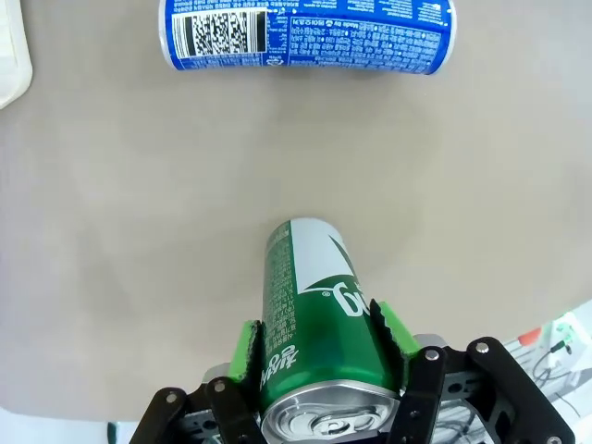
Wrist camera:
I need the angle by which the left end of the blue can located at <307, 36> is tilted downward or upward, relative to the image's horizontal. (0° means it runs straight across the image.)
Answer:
0 deg
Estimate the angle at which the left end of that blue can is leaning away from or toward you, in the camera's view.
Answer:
3 deg toward
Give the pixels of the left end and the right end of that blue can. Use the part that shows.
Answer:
<160, 47> and <454, 49>
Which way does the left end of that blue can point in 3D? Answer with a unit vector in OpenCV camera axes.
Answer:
[-1.00, 0.02, -0.01]
